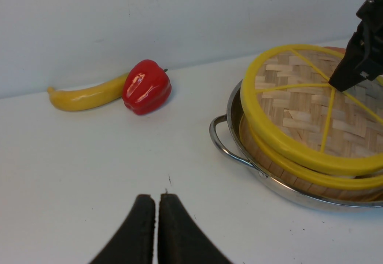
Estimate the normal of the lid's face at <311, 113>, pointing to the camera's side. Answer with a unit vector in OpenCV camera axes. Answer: (0.03, -0.60, -0.80)
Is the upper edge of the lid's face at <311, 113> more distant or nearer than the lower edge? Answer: More distant
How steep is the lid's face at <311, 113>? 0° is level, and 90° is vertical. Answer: 5 degrees
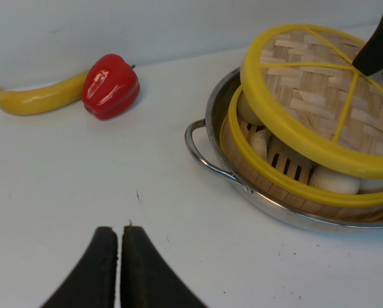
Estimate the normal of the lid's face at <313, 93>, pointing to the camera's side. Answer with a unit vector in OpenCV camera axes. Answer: (0.26, -0.54, -0.80)
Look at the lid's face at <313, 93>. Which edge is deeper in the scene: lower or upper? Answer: Upper
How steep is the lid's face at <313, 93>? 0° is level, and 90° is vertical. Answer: 11 degrees
